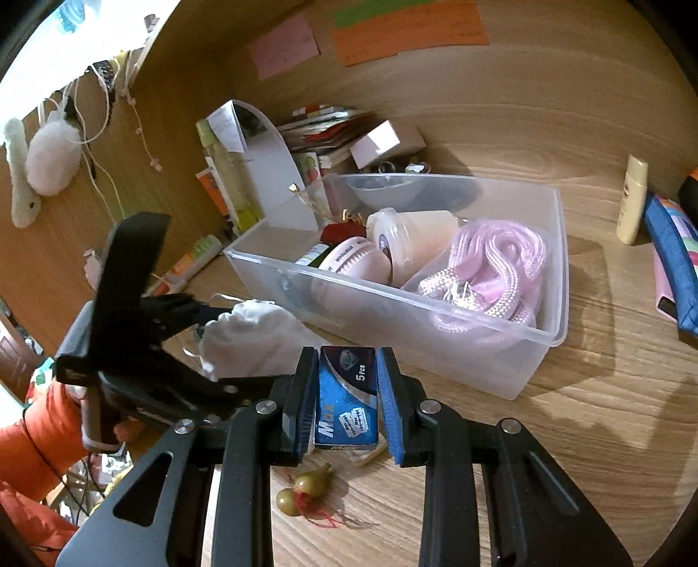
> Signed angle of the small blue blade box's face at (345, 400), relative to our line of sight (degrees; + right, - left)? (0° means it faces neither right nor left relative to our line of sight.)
-1
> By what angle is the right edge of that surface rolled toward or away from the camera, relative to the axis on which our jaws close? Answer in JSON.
{"direction": "toward", "degrees": 2}
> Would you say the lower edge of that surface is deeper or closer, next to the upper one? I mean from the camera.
Closer
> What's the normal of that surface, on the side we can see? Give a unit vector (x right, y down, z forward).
[-0.01, -0.76, -0.65]
